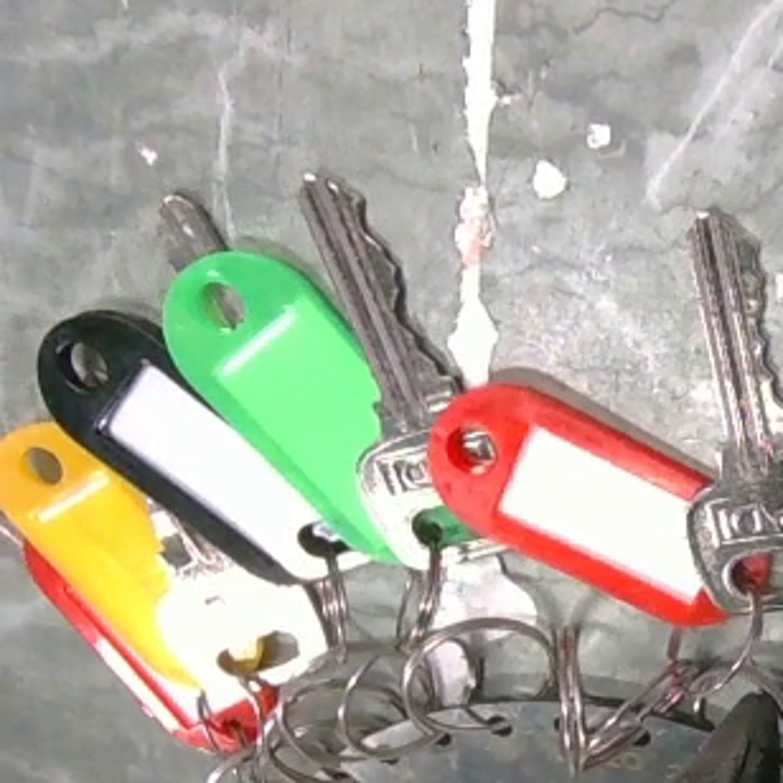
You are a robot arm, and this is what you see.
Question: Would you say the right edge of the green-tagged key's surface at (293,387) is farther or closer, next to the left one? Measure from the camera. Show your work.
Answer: Normal (right, down, forward): [-0.33, 0.29, -0.90]
Result: Closer

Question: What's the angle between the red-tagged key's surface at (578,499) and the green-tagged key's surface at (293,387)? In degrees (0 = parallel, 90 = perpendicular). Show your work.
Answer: Normal (right, down, forward): [-0.46, 0.31, -0.83]
Other normal: [-0.33, 0.29, -0.90]
Result: 8°

